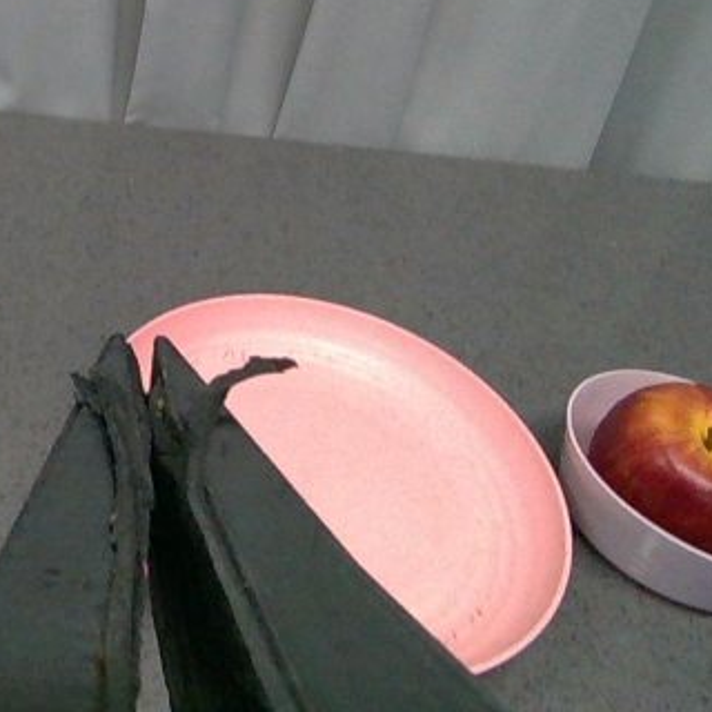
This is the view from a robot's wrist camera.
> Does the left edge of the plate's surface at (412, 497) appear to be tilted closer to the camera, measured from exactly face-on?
yes
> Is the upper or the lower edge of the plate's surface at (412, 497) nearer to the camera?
lower
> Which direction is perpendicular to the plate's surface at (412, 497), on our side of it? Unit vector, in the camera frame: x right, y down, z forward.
[0.24, -0.72, -0.66]
